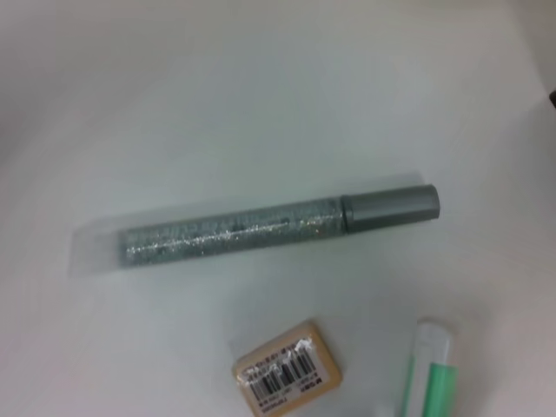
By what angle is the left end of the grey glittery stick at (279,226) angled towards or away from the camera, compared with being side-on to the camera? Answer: away by 4°
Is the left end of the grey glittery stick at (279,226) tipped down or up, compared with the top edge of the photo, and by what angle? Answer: down by 9°
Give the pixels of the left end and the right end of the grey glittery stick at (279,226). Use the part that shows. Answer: (118,251) and (439,200)
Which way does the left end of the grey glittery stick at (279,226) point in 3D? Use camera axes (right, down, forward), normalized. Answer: x=-0.99, y=0.16, z=0.06
